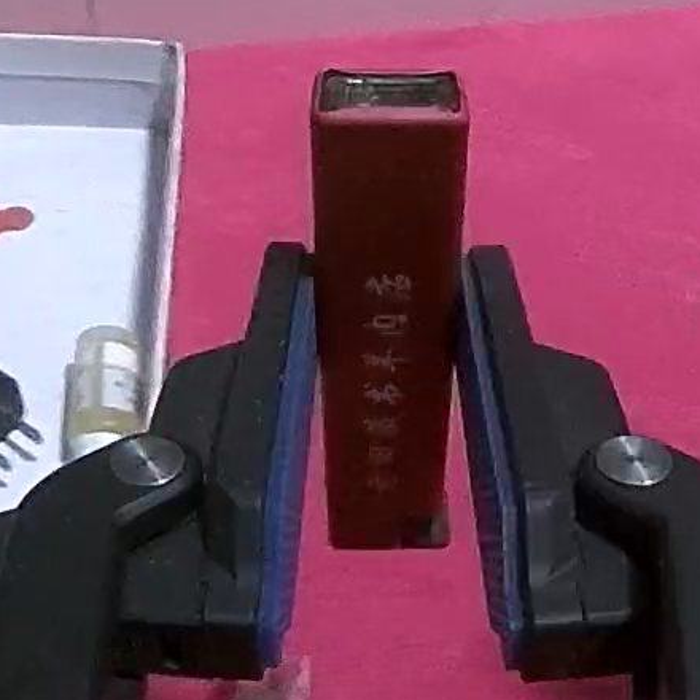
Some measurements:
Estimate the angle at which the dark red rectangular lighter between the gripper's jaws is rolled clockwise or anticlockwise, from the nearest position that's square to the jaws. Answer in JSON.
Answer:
{"direction": "none", "degrees": 0}
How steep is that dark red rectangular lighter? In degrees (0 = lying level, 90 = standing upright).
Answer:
81 degrees
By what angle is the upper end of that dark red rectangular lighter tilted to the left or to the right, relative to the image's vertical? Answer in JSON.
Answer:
{"direction": "right", "degrees": 1}
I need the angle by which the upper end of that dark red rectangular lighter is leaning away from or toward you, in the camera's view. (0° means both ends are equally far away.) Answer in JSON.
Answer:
{"direction": "toward", "degrees": 41}
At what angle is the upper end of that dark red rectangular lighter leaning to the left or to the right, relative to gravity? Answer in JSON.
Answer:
{"direction": "left", "degrees": 4}
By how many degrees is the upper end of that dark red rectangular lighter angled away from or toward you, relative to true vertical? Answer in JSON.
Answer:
{"direction": "away", "degrees": 8}
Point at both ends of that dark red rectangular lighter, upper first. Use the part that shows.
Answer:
column 387, row 70 and column 382, row 551
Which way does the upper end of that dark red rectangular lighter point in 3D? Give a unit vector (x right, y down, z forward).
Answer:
x=-0.01, y=-0.77, z=-0.64
